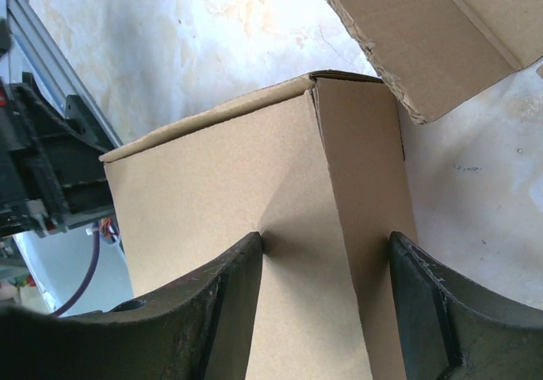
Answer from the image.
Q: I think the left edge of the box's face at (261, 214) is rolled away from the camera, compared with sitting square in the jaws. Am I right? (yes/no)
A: yes
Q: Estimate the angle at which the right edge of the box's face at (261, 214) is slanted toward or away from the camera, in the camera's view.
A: toward by 44 deg
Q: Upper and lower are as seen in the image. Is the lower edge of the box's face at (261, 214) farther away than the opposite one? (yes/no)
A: yes
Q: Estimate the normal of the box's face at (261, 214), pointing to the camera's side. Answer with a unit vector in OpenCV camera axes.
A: [-0.66, 0.18, -0.73]
